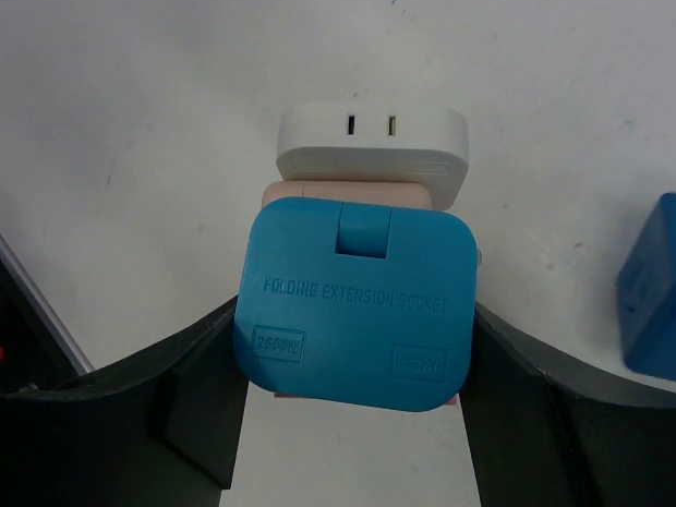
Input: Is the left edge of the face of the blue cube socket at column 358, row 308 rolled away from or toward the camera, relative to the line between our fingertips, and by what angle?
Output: Away from the camera by 2 deg.
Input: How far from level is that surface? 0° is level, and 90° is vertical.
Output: 19 deg.
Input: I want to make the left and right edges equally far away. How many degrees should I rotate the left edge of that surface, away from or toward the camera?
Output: Turn it toward the camera by 2 deg.
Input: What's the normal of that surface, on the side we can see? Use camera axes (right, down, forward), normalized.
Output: x=-0.07, y=-0.23, z=-0.97
